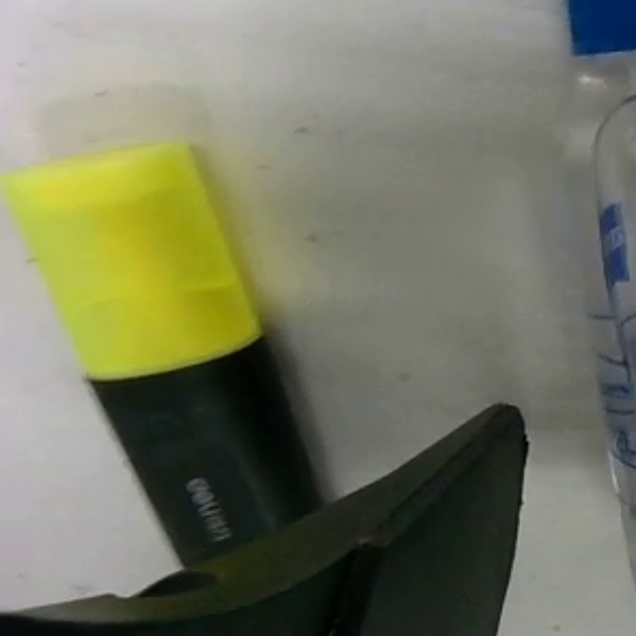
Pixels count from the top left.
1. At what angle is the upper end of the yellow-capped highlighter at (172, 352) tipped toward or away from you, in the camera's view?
toward by 14 degrees
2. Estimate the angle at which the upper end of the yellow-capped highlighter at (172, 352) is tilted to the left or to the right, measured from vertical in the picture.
left by 24 degrees
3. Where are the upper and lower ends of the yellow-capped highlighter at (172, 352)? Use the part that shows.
(83, 155) and (256, 536)
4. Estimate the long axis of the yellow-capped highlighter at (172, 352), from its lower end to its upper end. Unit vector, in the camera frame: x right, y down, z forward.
x=-0.32, y=-0.92, z=-0.24
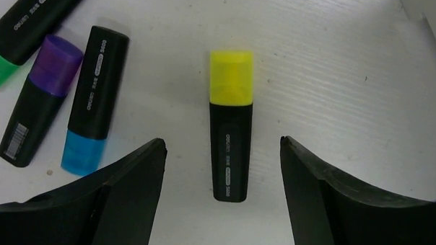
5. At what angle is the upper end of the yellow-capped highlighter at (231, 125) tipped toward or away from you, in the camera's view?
toward by 23 degrees
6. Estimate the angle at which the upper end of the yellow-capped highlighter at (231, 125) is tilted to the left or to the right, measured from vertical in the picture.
right by 2 degrees
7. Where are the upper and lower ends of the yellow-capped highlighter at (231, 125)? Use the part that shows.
(233, 51) and (228, 202)
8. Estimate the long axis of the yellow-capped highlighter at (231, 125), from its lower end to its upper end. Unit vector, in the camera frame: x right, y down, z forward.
x=0.01, y=-0.93, z=-0.36
